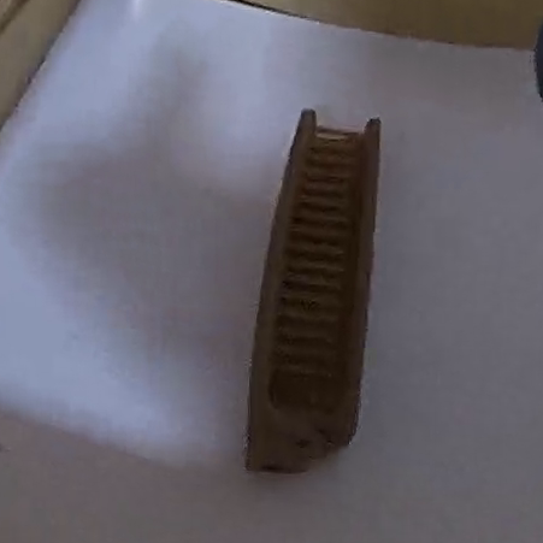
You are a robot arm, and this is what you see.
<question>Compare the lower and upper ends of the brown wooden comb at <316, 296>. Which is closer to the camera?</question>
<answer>the lower end</answer>
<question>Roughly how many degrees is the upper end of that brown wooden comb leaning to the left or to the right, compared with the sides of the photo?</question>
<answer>7 degrees to the right</answer>
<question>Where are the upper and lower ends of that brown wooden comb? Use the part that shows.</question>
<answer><336, 112> and <290, 476></answer>
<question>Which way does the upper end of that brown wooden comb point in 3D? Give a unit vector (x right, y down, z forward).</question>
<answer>[0.13, -0.89, 0.44]</answer>
